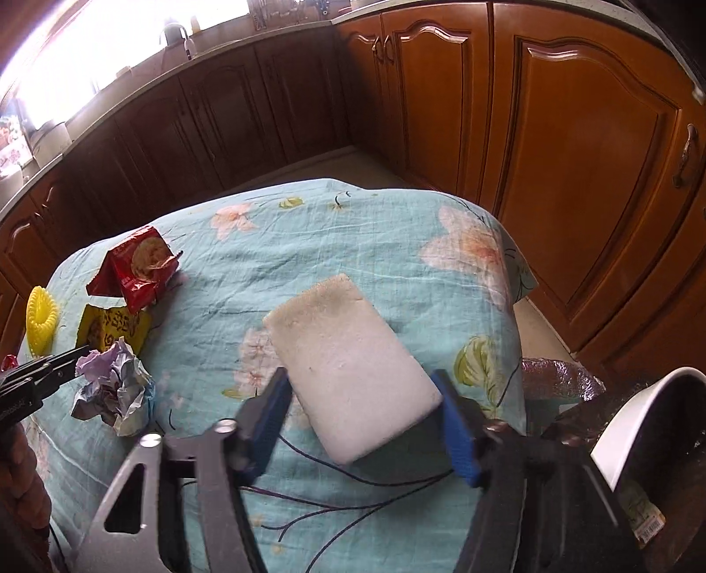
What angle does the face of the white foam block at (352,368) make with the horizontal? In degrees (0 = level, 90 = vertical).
3 degrees.

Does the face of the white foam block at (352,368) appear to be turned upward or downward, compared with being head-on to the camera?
Up.

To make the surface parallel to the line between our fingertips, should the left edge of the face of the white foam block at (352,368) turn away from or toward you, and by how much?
Turn it toward me by 7 degrees.

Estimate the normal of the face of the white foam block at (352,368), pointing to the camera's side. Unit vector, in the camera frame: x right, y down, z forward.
x=-0.14, y=-0.58, z=-0.80

